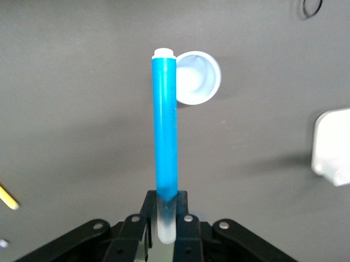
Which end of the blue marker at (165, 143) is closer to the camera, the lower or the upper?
Upper
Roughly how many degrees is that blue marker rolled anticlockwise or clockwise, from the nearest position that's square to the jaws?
0°
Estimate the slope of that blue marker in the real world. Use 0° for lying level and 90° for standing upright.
7°
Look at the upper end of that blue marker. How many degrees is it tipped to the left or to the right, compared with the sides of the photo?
1° left
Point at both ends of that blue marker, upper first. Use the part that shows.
(164, 48) and (167, 243)
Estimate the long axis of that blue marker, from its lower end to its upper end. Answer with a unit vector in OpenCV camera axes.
x=-0.01, y=-0.97, z=-0.22
